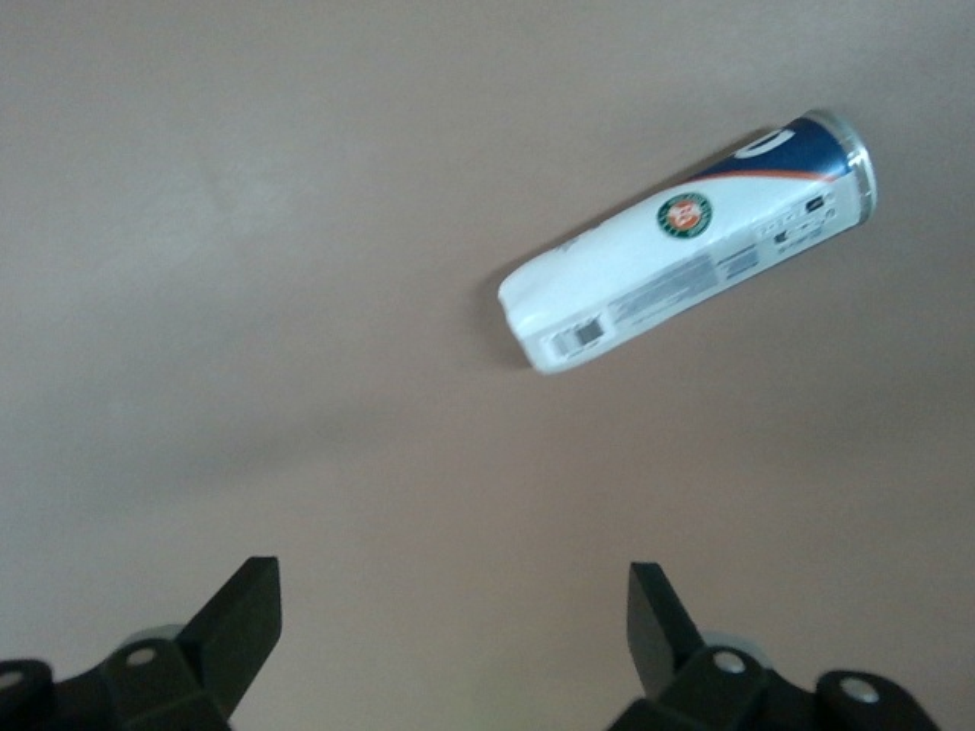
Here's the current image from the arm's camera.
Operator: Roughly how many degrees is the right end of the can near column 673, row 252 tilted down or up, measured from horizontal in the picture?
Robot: 29° up
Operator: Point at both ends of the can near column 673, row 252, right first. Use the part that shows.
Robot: column 865, row 146 and column 516, row 337
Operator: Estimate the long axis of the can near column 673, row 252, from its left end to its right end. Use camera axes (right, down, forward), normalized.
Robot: [0.87, -0.47, -0.17]
